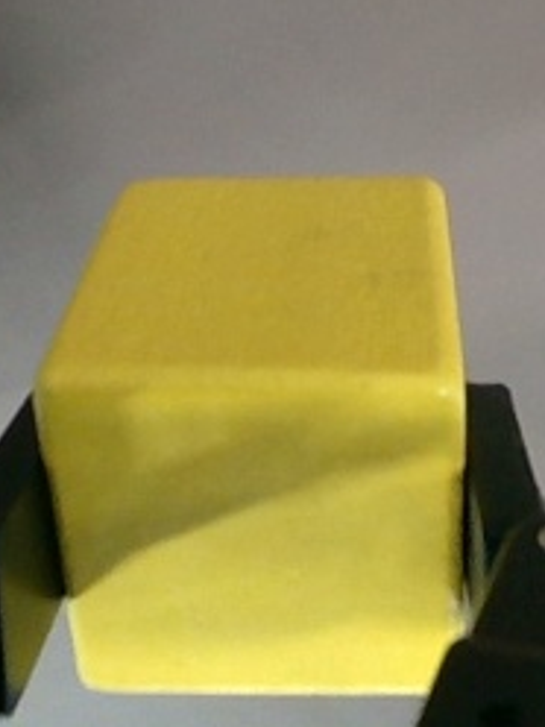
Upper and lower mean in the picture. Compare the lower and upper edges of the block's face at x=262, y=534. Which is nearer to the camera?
the upper edge
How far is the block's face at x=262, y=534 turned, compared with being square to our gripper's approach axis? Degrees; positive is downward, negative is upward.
11
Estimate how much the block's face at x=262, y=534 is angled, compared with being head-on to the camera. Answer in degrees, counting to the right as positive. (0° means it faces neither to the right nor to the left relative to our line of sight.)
-10
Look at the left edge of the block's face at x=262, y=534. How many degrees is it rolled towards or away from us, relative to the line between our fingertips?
away from us by 5°
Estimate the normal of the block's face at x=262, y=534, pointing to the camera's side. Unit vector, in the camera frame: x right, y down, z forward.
x=-0.13, y=0.55, z=-0.82
